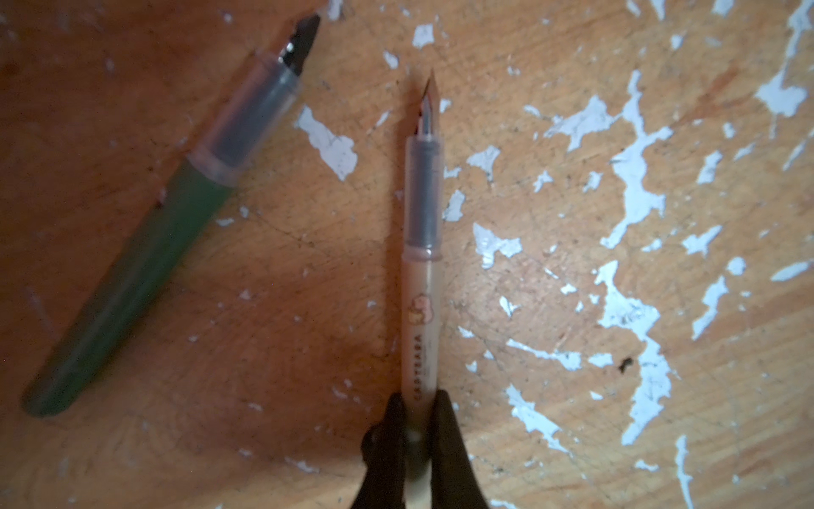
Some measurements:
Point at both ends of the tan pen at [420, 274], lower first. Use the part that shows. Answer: [418, 502] and [422, 73]
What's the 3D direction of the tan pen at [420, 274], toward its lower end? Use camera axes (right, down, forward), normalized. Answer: (0.00, 0.98, 0.19)
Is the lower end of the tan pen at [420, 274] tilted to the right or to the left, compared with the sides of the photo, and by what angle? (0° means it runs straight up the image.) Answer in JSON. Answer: {"direction": "left", "degrees": 1}
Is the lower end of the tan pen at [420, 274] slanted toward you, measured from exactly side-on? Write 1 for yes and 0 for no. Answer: 0
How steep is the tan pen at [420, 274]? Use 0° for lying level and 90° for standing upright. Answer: 3 deg
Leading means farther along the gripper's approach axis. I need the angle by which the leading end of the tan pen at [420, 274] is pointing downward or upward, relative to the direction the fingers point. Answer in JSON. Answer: {"direction": "up", "degrees": 72}
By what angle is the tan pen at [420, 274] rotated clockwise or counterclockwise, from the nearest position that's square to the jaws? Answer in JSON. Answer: {"direction": "none", "degrees": 0}
